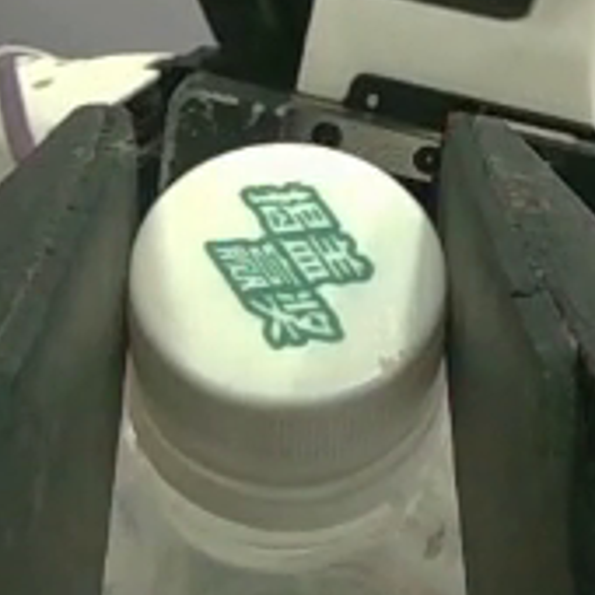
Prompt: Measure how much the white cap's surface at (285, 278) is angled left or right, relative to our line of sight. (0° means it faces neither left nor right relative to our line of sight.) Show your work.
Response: Normal (right, down, forward): x=0.04, y=-0.53, z=-0.85
Result: 2° right

